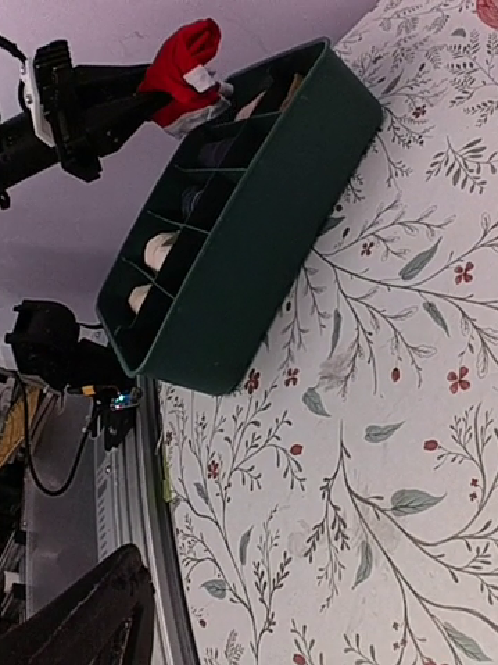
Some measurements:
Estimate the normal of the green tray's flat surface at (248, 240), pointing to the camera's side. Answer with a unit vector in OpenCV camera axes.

(0.50, 0.33, -0.80)

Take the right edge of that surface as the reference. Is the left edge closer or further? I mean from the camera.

closer

